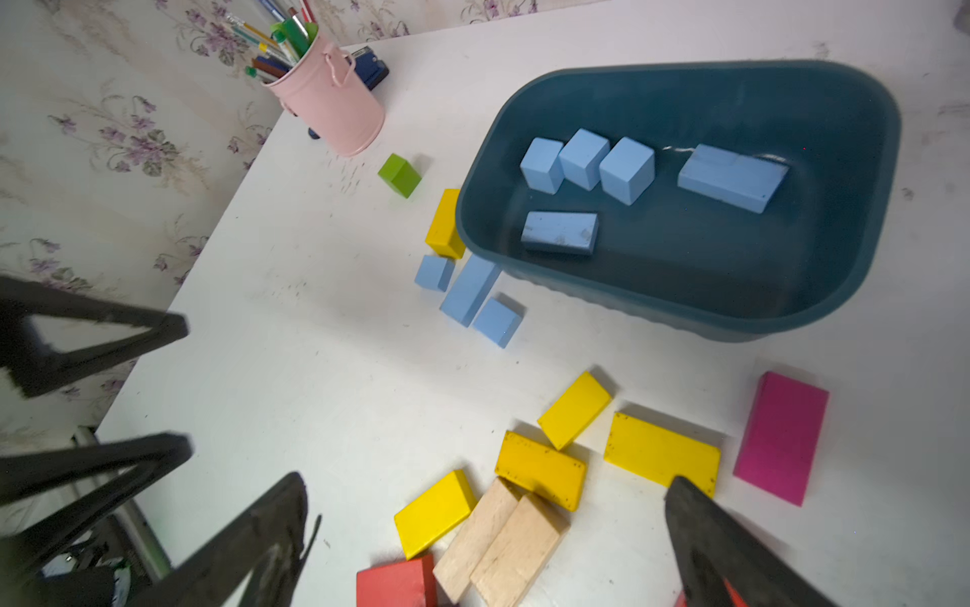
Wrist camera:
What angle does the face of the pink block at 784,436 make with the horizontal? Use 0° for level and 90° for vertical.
4 deg
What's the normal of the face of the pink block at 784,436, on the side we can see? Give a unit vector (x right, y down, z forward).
(-0.40, -0.30, -0.87)
